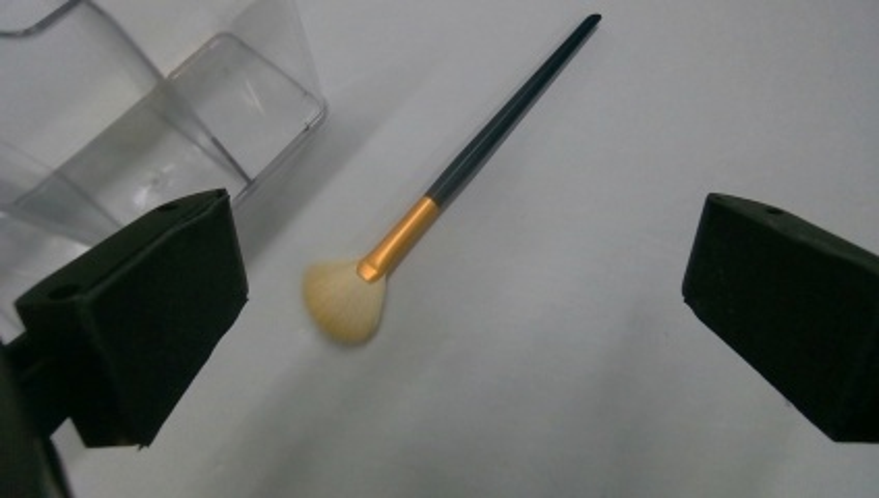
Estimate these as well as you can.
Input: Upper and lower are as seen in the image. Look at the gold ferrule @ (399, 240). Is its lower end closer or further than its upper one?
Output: Closer
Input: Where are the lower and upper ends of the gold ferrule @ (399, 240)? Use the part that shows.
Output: (364, 279) and (434, 202)
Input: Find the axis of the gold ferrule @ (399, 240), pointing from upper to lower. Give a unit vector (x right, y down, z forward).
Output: x=-0.63, y=0.74, z=-0.24
